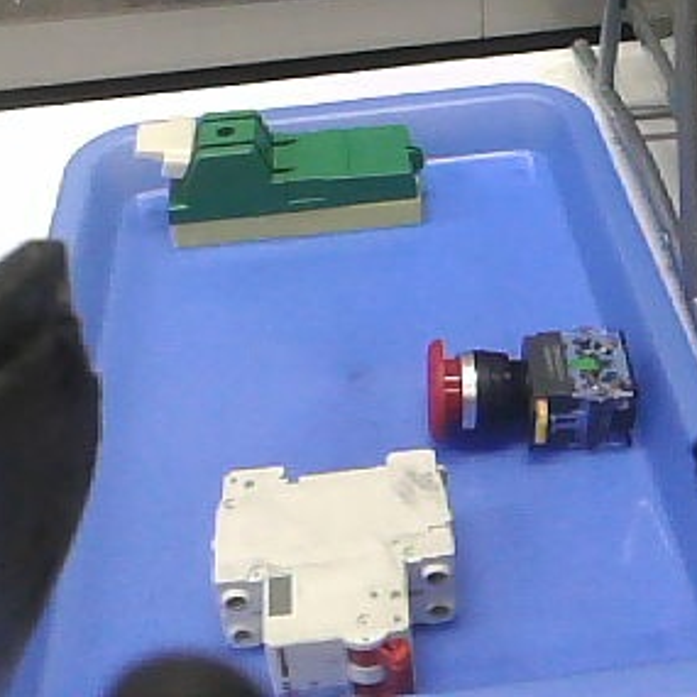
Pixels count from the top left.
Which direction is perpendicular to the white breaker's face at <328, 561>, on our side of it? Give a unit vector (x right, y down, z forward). [-0.08, -0.69, -0.72]
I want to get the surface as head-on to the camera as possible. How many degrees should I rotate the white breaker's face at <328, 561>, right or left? turn it right by 7 degrees
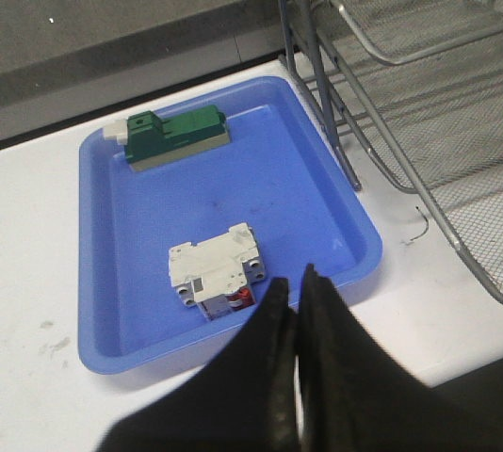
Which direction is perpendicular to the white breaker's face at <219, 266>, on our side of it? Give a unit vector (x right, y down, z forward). [-0.23, -0.62, -0.75]
